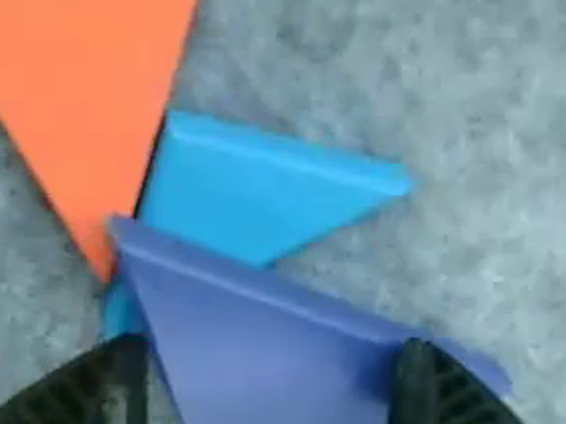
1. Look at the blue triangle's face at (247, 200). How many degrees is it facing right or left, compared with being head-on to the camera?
5 degrees right
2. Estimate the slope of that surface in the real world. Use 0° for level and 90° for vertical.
3 degrees
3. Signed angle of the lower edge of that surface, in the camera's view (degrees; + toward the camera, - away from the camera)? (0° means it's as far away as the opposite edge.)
-22
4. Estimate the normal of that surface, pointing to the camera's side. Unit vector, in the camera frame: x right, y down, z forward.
(0.12, 0.38, -0.92)
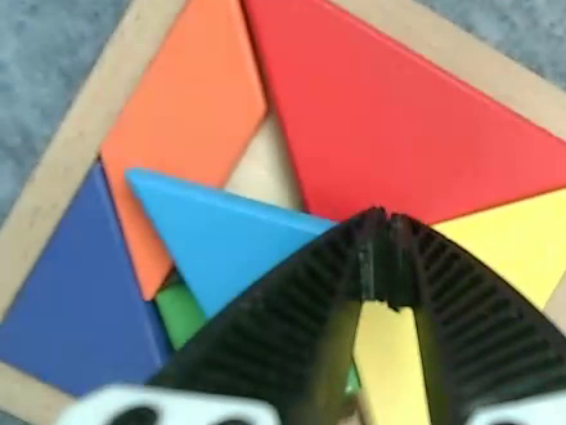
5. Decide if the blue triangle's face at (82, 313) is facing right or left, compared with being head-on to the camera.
Left
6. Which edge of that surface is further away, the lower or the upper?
Lower
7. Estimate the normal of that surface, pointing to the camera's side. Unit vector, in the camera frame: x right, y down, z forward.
(-0.15, 0.20, -0.97)
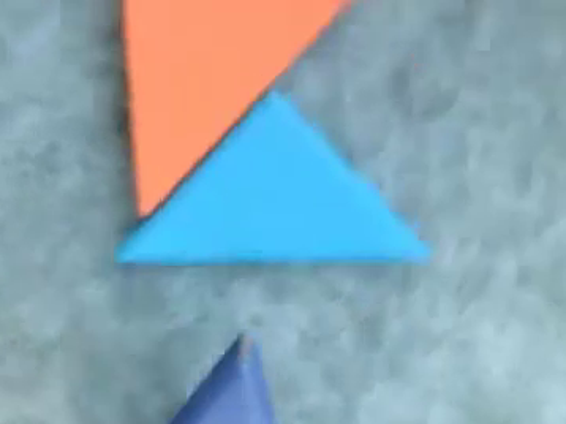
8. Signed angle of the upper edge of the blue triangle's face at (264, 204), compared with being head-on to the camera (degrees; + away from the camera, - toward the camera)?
-17
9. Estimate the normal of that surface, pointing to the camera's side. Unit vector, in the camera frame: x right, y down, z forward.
(0.08, 0.30, -0.95)
